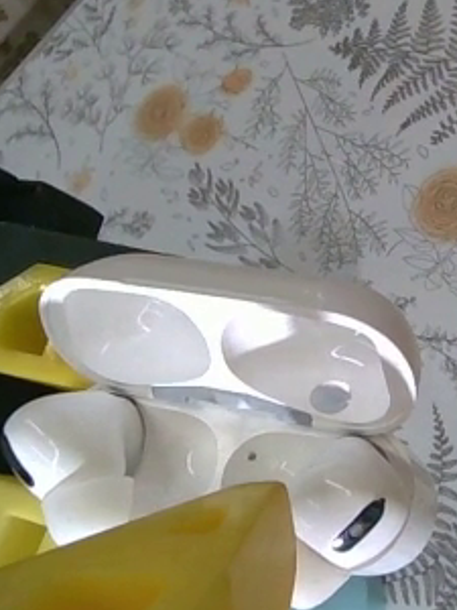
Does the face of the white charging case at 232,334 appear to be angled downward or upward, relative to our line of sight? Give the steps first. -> Normal (right, down, forward): x=-0.46, y=0.58, z=-0.67
Result: downward
